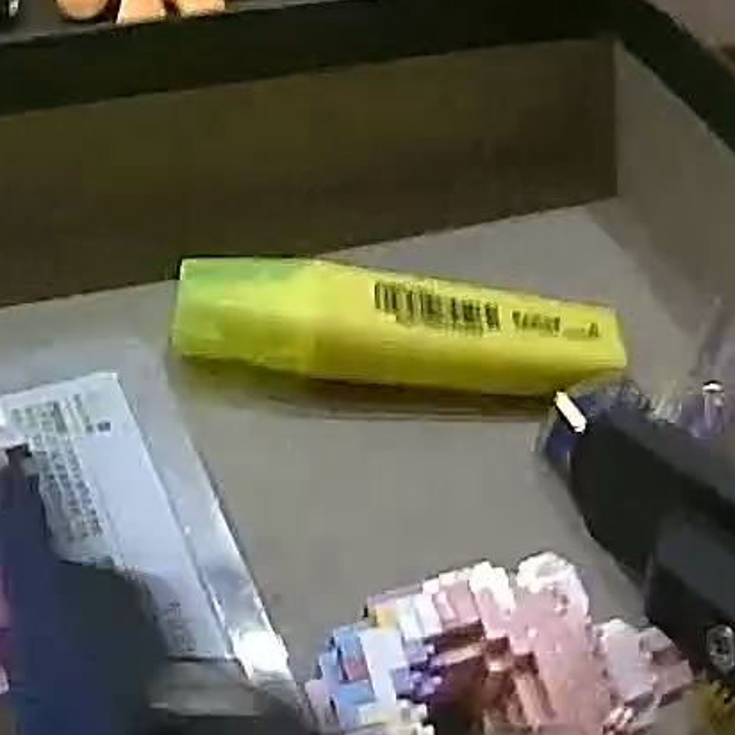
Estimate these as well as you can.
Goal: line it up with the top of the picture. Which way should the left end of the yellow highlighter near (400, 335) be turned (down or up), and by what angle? Turn it down by 7°.
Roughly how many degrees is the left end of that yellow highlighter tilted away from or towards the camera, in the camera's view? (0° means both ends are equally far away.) Towards the camera by 12°.
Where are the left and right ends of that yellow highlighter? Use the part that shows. (169, 307) and (627, 362)
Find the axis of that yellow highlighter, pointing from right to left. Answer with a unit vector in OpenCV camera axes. [-0.98, -0.13, -0.18]
